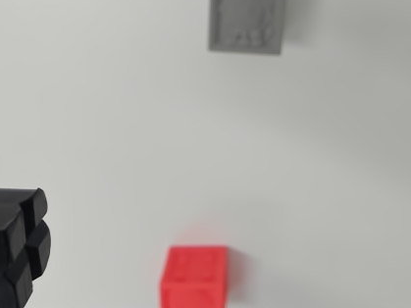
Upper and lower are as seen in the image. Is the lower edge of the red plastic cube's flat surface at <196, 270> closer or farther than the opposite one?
Closer.
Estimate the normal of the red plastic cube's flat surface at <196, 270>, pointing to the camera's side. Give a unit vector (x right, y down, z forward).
(-0.03, -0.90, -0.43)
